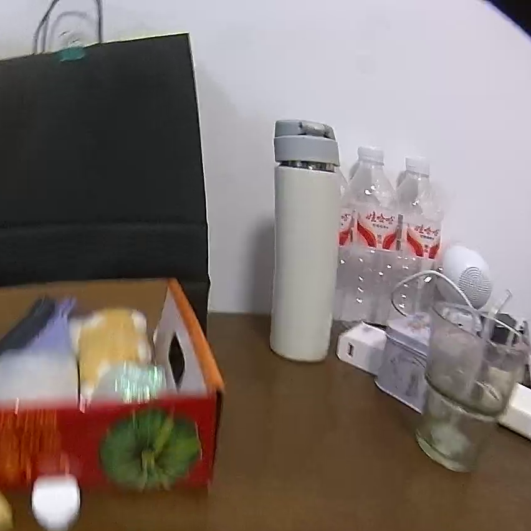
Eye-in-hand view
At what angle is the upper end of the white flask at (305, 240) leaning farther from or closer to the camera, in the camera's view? 8° closer.
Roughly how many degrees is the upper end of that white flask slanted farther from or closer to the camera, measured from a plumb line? 2° farther.
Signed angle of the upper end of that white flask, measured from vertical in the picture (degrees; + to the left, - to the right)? -3
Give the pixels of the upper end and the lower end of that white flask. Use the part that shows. (305, 120) and (293, 361)
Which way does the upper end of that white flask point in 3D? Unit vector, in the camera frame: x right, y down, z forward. (0.08, -0.98, -0.20)
